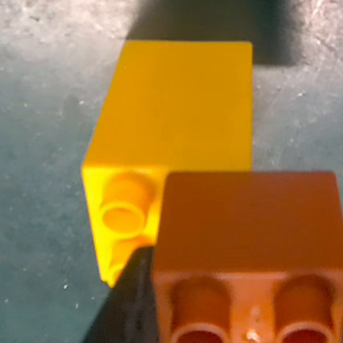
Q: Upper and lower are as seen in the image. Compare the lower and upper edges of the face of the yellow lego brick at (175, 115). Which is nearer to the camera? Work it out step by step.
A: Normal (right, down, forward): x=-0.02, y=-0.63, z=-0.78
Result: lower
